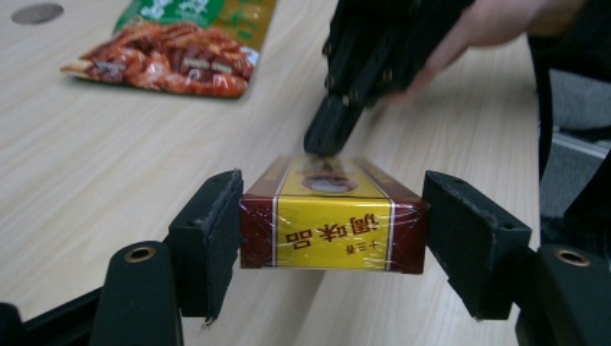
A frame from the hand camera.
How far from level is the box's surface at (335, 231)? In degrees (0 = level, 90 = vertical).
48 degrees
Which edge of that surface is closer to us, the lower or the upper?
the upper edge
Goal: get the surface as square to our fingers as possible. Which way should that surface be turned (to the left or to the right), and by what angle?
turn it 1 degree to the right
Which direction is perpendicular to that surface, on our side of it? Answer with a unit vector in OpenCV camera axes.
(-0.02, 0.19, -0.98)
